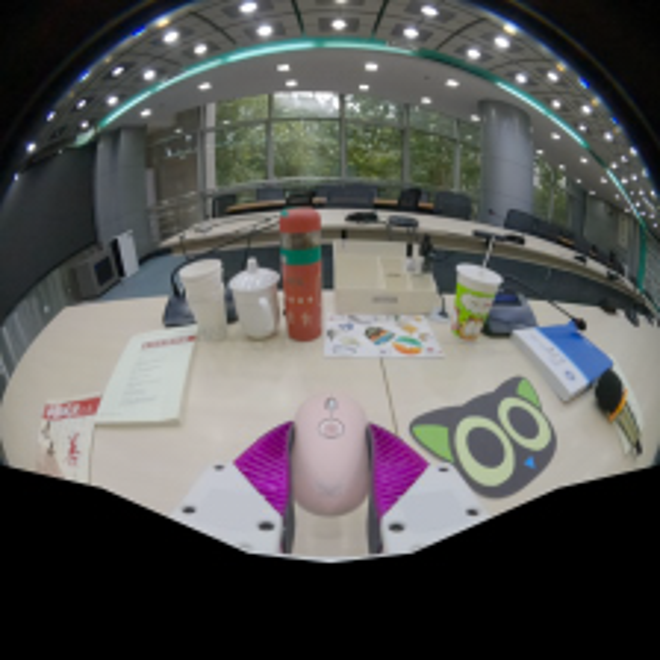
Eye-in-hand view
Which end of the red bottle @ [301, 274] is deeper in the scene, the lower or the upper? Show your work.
Ends: upper [300, 207]; lower [303, 340]
Axis, lower to upper (right, down, forward): (0.01, -0.87, -0.49)
Result: The lower end

